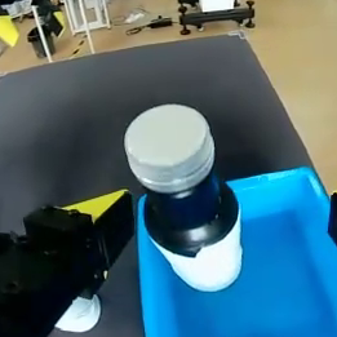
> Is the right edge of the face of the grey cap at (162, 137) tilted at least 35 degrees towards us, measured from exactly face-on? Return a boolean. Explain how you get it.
Normal (right, down, forward): (-0.21, -0.46, -0.86)
Result: false
